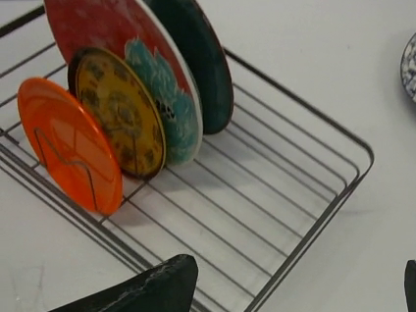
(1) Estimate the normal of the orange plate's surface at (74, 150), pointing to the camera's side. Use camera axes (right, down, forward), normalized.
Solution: [-0.64, 0.37, -0.67]
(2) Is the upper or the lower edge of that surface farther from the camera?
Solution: Lower.
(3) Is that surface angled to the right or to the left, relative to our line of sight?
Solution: Left.
